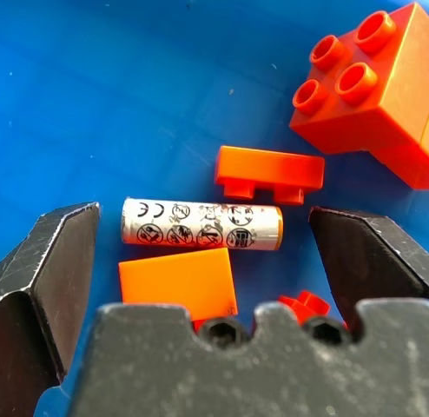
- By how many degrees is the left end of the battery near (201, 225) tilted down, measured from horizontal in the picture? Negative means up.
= -3
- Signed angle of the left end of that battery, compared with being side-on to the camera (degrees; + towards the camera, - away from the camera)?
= 6
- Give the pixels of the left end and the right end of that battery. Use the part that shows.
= (122, 222) and (282, 229)
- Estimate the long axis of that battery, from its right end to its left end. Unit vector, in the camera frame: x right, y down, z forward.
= [-0.99, -0.05, -0.13]
